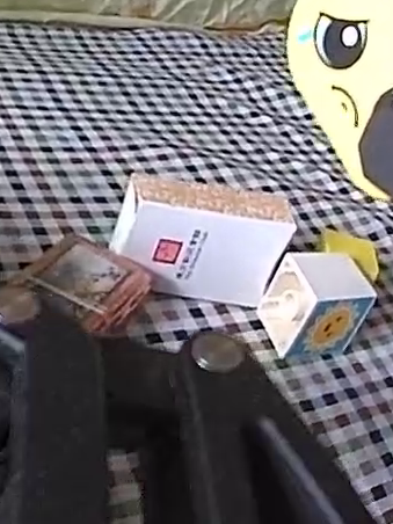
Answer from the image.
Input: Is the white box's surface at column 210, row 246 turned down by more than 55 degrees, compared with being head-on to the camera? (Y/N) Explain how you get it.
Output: Normal (right, down, forward): (0.20, 0.52, -0.83)
Result: N
